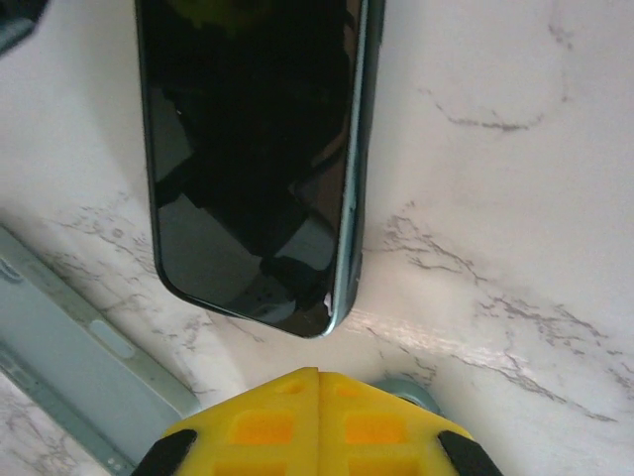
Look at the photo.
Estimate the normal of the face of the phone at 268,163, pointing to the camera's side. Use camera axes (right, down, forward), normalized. [-0.37, 0.29, -0.88]
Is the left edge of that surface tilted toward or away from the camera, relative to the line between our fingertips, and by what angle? 21° away
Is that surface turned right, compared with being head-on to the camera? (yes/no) no
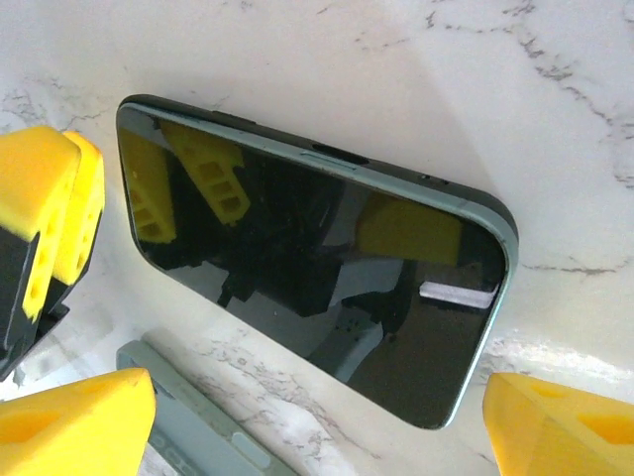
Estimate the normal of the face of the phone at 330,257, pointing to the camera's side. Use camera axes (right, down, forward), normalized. [-0.54, 0.35, -0.77]
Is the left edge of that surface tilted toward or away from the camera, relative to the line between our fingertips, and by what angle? 32° away
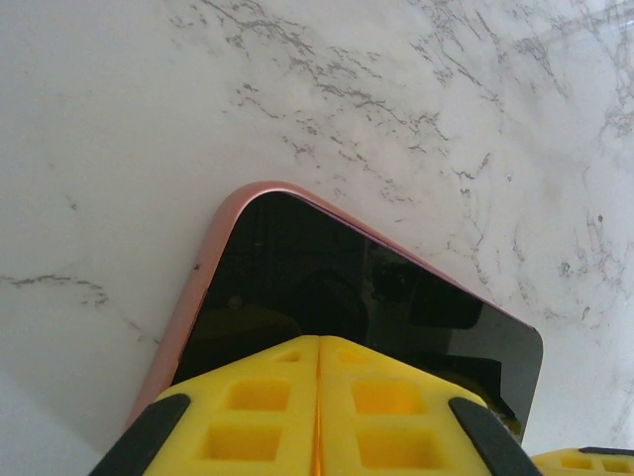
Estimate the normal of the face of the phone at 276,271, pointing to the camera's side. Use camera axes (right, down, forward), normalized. [0.55, 0.01, -0.84]
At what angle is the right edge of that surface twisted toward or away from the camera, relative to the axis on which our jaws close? 34° away
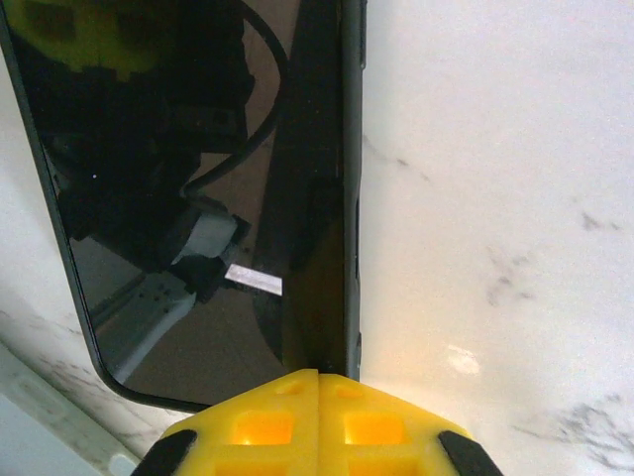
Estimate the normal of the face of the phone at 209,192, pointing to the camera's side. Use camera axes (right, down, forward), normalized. [-0.21, 0.32, -0.93]
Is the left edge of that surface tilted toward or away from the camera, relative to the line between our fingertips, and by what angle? 11° away
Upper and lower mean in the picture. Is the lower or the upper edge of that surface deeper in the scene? lower
